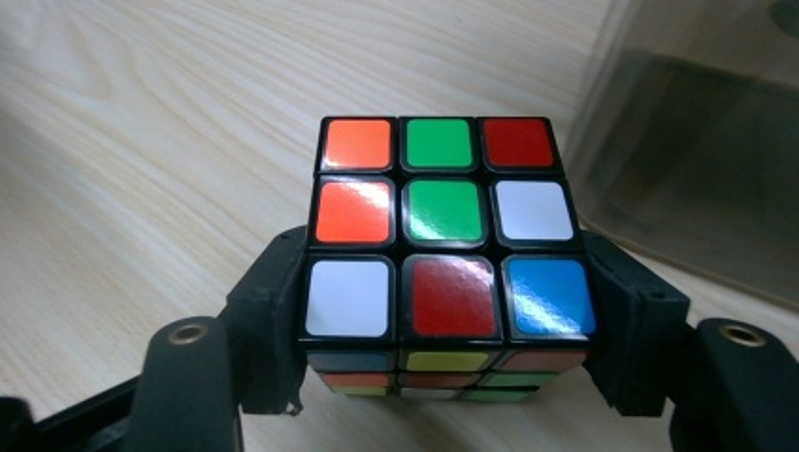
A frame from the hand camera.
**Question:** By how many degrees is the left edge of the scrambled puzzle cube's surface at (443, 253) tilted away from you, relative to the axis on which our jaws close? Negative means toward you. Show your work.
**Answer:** Normal (right, down, forward): [0.02, -0.47, -0.88]
Line between the fingertips: [1.00, 0.01, 0.01]
Result: -1

